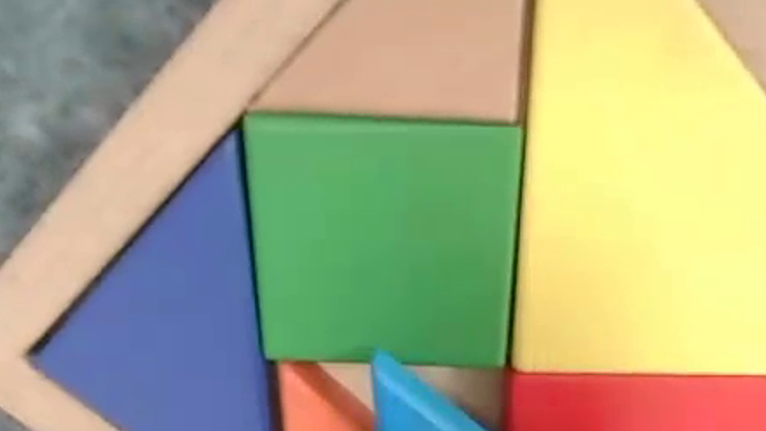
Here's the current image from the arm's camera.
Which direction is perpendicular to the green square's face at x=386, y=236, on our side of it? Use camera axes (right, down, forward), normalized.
(-0.08, 0.32, -0.94)
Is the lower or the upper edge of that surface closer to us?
The upper edge.
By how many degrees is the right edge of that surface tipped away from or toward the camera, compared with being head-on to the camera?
Toward the camera by 5 deg.
